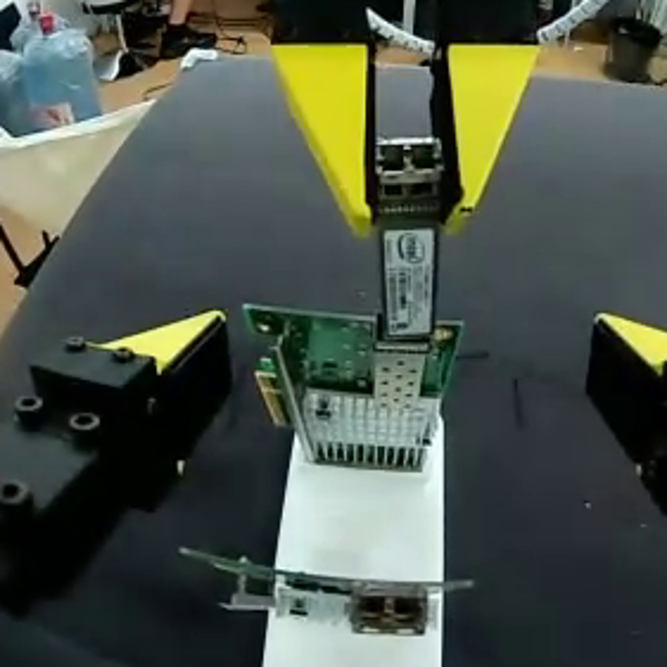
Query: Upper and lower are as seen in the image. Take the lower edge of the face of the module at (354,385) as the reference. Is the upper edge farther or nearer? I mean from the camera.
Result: Nearer
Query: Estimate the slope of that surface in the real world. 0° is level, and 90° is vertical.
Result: 87°
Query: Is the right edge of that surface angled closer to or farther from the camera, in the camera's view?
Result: Closer
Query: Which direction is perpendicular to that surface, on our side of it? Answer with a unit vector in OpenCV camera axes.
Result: x=-0.16, y=0.81, z=-0.56
